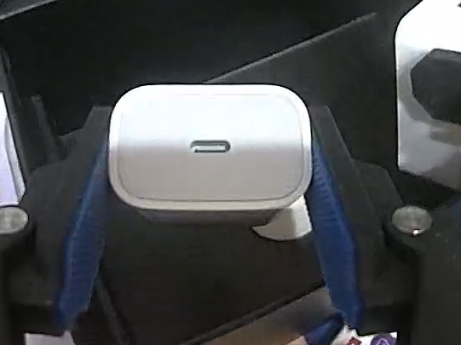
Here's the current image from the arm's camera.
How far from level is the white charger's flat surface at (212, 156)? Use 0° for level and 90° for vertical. 23°.
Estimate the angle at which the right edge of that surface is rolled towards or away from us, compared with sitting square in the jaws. Away by 1°.
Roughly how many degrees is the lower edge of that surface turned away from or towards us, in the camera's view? Towards by 8°.
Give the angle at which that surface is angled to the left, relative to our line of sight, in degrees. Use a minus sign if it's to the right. -2
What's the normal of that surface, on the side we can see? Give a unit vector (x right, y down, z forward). x=0.06, y=-0.11, z=-0.99
